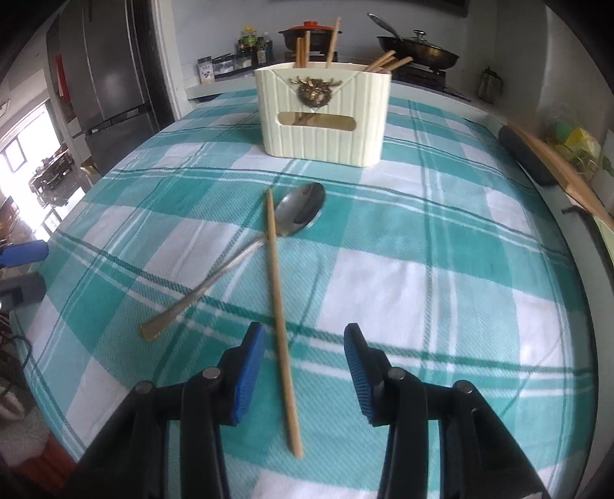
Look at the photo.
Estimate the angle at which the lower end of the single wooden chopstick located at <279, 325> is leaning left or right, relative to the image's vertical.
6 deg right
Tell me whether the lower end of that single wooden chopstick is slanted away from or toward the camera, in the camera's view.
Toward the camera
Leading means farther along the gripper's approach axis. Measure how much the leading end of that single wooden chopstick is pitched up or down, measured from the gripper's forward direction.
39 deg up
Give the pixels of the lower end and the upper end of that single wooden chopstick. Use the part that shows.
<297, 458> and <268, 189>
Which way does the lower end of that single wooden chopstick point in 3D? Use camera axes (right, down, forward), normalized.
[0.15, 0.76, -0.63]
